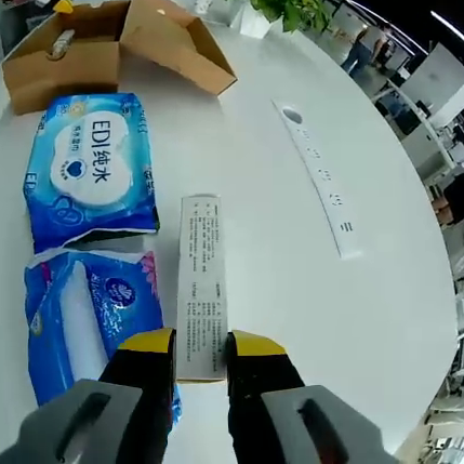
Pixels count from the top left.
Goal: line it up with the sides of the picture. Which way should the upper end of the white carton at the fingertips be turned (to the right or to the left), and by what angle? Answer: turn it 2° left
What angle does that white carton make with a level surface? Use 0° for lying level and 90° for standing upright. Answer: 9°
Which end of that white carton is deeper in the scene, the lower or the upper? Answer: upper
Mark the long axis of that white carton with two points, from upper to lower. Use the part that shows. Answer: (204, 195) and (198, 381)
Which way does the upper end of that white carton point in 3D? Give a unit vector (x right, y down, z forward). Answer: x=-0.04, y=-0.85, z=0.52
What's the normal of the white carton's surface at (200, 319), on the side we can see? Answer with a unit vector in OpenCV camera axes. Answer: x=0.14, y=-0.54, z=-0.83
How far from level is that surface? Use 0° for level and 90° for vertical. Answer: 17°
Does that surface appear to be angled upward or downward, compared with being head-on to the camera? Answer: up
